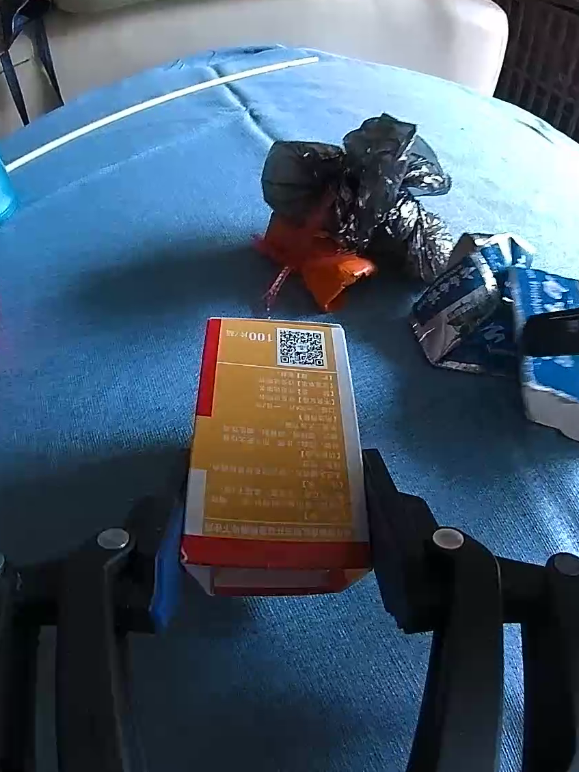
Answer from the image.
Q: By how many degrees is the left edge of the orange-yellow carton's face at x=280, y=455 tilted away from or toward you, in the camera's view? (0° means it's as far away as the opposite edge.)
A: 8° toward
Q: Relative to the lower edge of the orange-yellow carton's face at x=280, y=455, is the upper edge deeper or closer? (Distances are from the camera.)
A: deeper
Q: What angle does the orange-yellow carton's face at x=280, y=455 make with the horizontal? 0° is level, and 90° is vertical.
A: 8°
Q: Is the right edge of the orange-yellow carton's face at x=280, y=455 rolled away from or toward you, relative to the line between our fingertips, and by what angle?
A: 6° away
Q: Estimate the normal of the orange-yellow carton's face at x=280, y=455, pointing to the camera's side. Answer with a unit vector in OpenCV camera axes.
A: (0.15, -0.59, -0.79)
